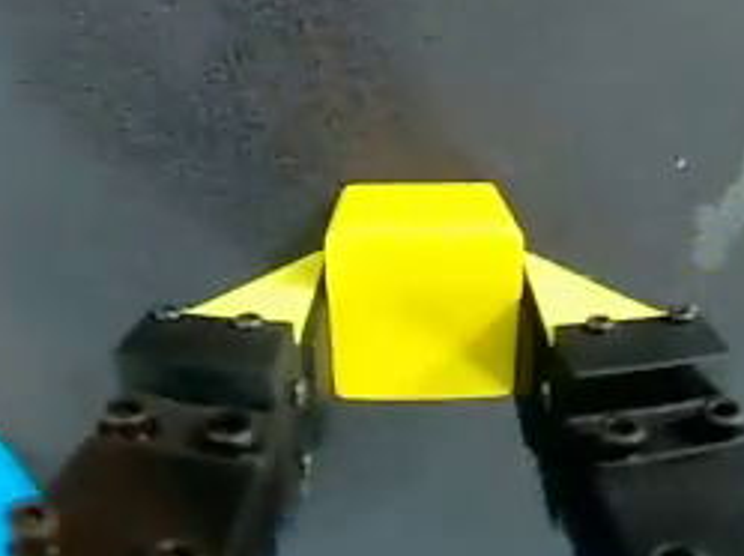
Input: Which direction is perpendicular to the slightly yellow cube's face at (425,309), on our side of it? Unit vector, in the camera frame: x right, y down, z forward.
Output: x=-0.04, y=0.37, z=-0.93
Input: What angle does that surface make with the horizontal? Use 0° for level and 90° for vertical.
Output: 1°
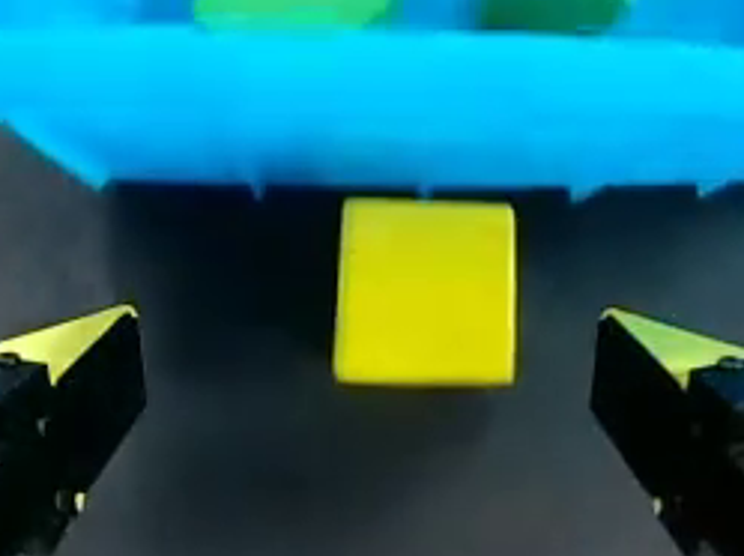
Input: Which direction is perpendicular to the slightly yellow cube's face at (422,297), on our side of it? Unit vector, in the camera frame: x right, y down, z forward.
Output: x=0.05, y=-0.08, z=-0.99
